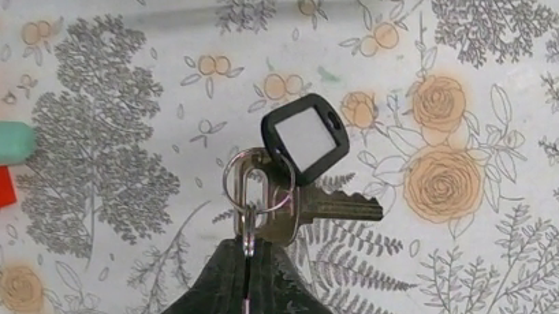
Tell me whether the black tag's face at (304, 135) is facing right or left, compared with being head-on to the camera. right
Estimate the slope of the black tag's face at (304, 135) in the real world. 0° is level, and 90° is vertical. 65°
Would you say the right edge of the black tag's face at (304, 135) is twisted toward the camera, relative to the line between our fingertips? no
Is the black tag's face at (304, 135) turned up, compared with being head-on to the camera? yes
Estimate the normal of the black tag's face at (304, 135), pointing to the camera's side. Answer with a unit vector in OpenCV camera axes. x=0.71, y=-0.47, z=-0.52
